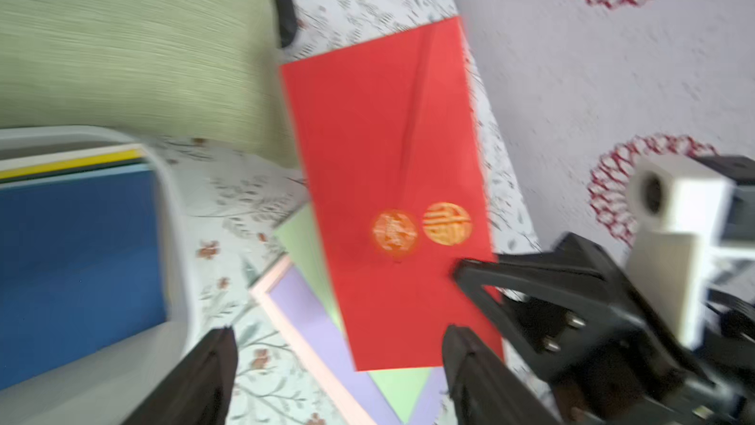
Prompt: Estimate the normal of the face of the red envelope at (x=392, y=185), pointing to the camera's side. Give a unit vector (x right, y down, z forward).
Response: [-0.17, 0.32, -0.93]

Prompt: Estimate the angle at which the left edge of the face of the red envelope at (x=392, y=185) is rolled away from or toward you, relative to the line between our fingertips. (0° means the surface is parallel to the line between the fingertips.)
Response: Away by 15 deg.

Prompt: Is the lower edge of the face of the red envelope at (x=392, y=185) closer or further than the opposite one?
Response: Further.

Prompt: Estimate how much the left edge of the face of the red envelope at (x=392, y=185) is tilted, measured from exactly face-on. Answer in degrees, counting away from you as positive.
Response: 7

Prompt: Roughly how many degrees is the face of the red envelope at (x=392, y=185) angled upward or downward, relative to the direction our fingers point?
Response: Up by 16 deg.

